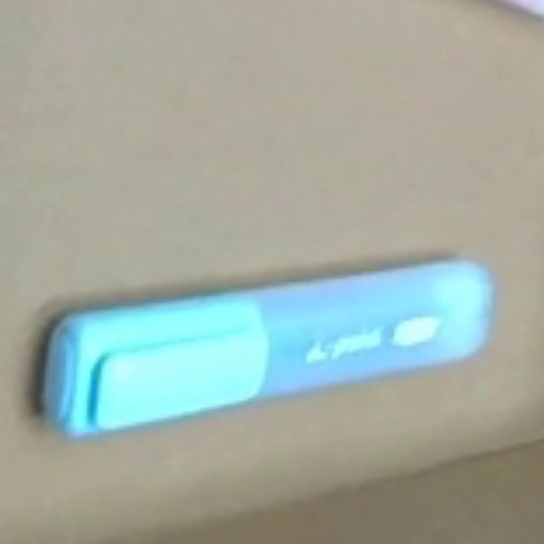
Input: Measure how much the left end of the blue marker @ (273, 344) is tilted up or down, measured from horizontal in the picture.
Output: 8° down
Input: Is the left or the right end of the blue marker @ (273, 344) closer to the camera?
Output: left
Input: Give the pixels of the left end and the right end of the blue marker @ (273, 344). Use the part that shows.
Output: (44, 378) and (495, 311)
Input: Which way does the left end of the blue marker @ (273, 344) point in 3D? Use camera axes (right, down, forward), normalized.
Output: x=-0.76, y=0.07, z=-0.64
